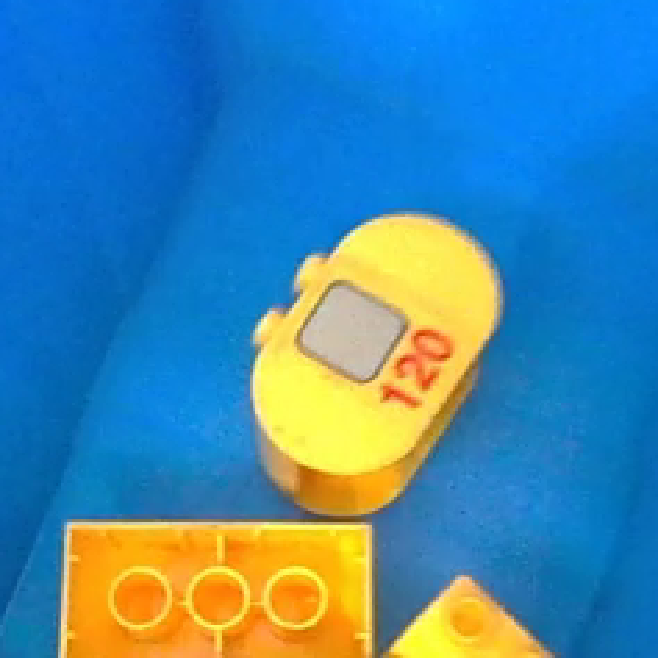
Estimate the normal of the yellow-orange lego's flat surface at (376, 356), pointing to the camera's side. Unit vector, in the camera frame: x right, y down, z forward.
[0.03, -0.43, -0.90]
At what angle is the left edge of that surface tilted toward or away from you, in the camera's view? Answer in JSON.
{"direction": "toward", "degrees": 5}
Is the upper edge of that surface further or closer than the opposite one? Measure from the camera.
Further
